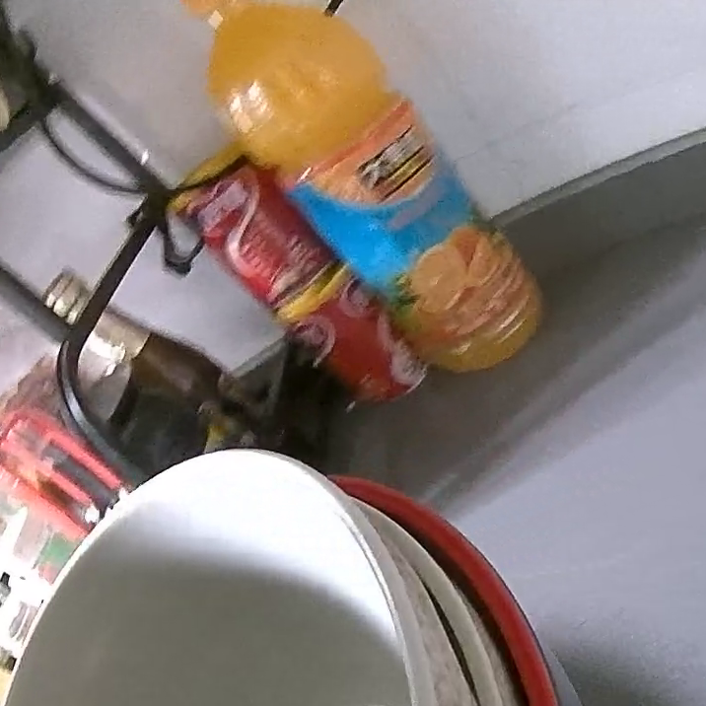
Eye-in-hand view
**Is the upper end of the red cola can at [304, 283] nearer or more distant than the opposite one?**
Nearer

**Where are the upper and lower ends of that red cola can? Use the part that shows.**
[207, 172] and [402, 397]

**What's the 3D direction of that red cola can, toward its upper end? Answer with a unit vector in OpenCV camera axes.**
x=-0.61, y=-0.72, z=-0.33

